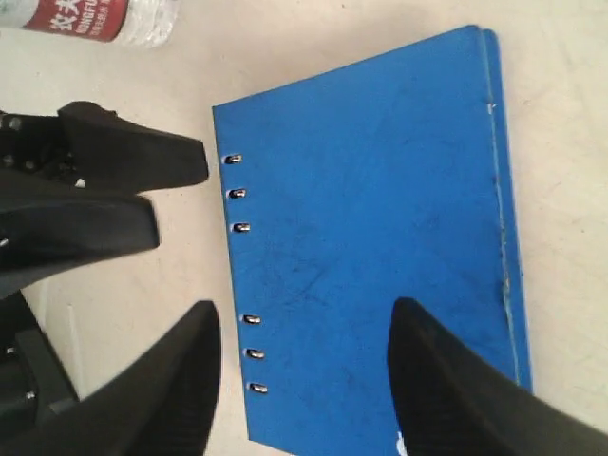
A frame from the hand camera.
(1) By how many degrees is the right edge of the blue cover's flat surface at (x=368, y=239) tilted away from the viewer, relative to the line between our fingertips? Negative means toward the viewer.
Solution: -42
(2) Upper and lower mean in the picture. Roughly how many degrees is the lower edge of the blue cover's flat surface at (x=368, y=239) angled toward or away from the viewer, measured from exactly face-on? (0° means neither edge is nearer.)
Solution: 9° away
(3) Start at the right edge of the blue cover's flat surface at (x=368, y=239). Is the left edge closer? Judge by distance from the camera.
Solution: No
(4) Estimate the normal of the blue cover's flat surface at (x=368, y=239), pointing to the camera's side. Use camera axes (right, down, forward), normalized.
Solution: [-0.65, 0.11, -0.75]
